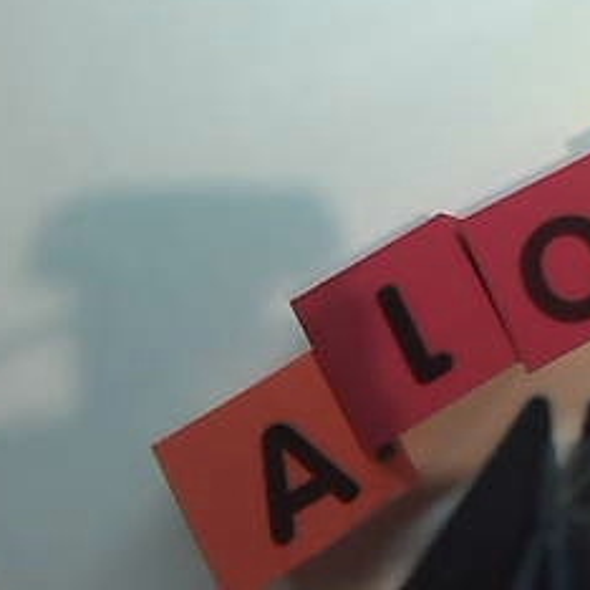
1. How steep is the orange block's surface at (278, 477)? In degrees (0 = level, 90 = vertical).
1°
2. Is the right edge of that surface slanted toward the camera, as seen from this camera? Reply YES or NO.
YES
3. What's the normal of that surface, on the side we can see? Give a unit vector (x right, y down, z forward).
(-0.26, -0.01, -0.97)
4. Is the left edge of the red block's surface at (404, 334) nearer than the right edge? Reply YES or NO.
NO
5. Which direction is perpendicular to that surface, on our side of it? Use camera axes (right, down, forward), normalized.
(-0.26, -0.01, -0.97)
